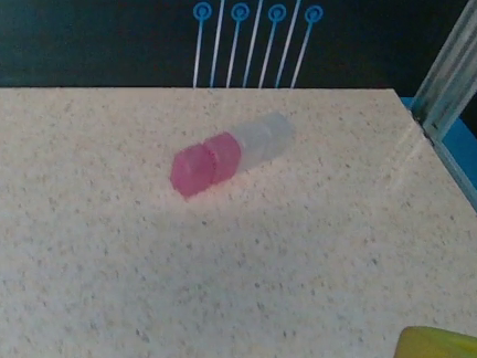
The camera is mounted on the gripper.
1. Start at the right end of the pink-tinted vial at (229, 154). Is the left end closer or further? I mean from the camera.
Closer.
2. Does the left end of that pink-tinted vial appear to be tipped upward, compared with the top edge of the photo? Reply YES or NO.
NO
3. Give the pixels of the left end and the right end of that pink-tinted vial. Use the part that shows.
(170, 181) and (290, 126)
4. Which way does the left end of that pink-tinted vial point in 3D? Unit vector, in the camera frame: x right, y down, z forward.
[-0.77, 0.38, -0.52]
